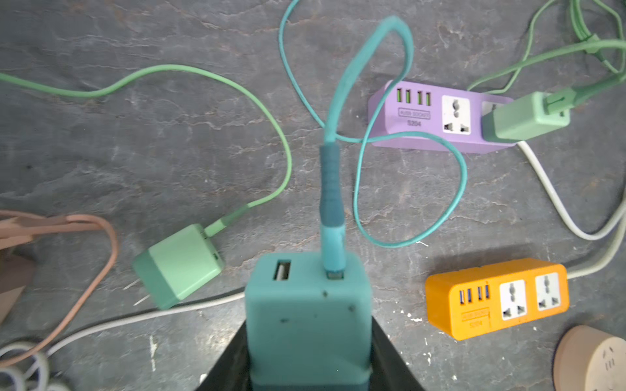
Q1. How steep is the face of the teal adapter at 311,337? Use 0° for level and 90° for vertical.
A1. 17°

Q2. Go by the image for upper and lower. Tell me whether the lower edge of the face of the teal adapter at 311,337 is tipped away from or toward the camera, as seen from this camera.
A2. Away from the camera

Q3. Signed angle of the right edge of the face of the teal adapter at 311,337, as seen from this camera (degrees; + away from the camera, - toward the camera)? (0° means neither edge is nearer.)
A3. 1

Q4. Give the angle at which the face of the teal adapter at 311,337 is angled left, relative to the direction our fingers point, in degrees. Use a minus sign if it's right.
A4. 0

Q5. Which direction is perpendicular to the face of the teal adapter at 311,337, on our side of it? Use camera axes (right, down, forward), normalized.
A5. x=0.02, y=0.14, z=-0.99

